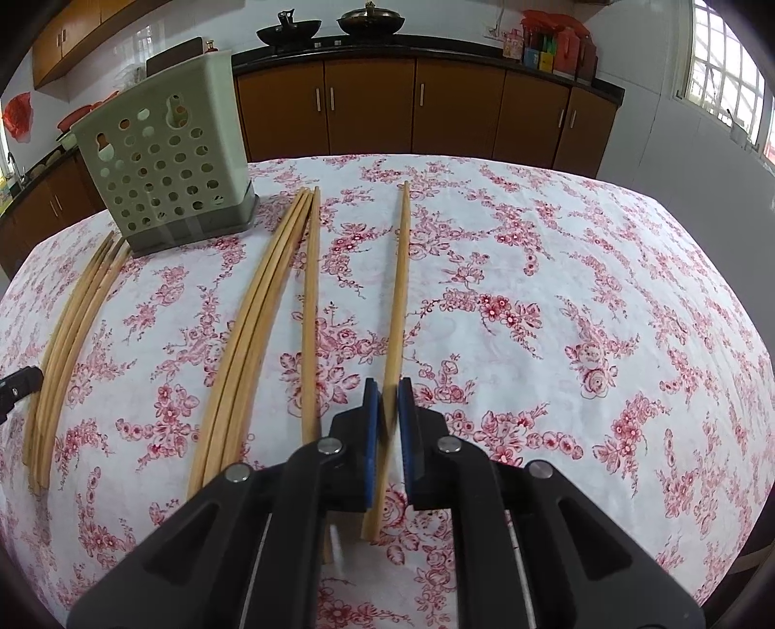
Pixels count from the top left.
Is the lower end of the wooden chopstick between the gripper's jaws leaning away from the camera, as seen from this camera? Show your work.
Ends: lower (375, 541); upper (408, 181)
Axis, upper to lower (right, down, forward): [-0.09, 0.78, -0.63]
Result: no
